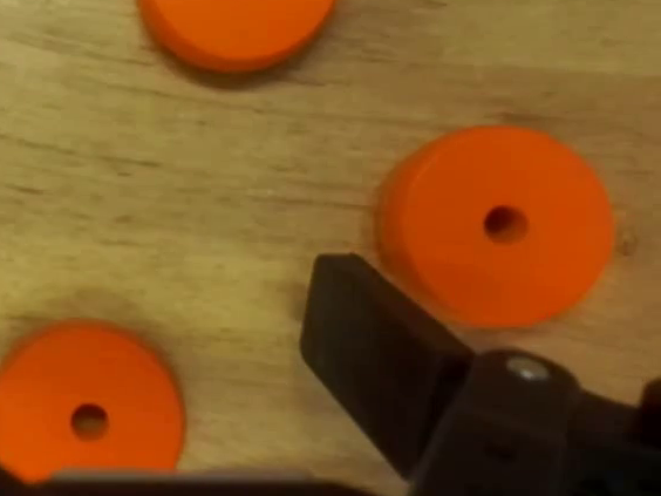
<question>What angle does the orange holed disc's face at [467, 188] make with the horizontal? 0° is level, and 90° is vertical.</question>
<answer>2°</answer>
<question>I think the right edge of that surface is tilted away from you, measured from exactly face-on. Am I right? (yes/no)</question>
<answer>Yes</answer>
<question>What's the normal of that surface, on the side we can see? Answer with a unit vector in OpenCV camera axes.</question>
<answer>x=0.30, y=0.04, z=-0.95</answer>
